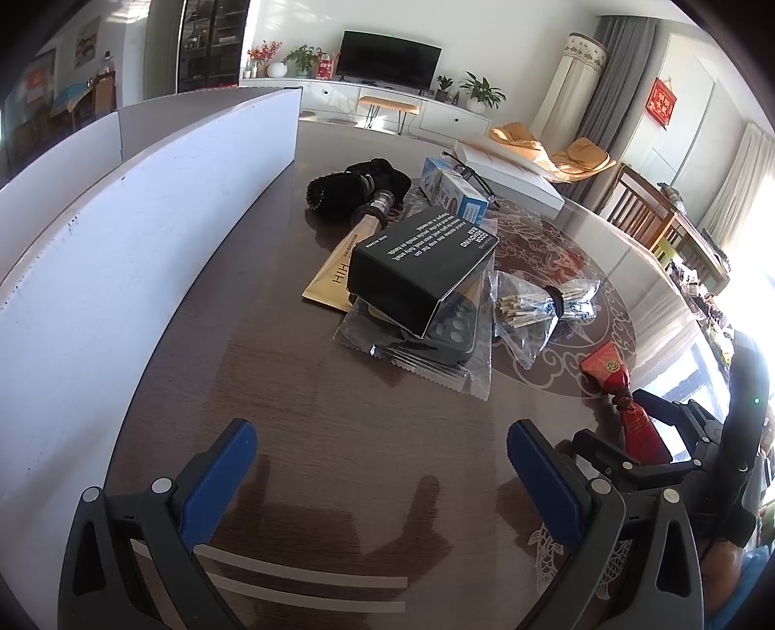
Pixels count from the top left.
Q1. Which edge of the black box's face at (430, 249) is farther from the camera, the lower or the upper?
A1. Upper

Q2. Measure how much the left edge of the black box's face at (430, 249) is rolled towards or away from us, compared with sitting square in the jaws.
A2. 9 degrees towards

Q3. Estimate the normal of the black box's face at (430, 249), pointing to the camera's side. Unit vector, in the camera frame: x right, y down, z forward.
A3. (0.19, -0.67, -0.72)

